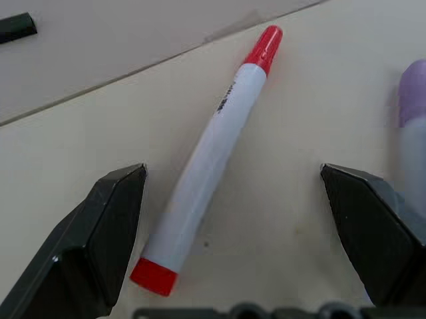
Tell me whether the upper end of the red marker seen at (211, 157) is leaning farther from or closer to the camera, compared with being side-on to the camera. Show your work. Ends: upper (276, 26); lower (147, 288)
Axis, lower to upper (right, down, forward): x=0.40, y=-0.83, z=0.39
Result: farther
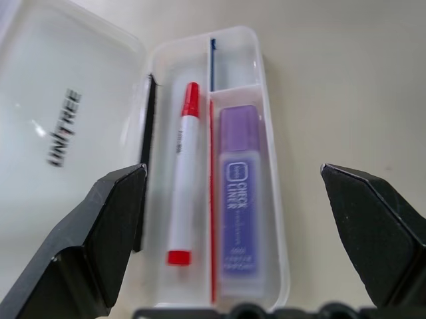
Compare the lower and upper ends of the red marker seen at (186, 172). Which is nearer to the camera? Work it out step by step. Ends: lower (180, 265); upper (192, 82)
Axis, upper to lower (right, down, forward): x=-0.02, y=0.92, z=-0.39
Result: lower
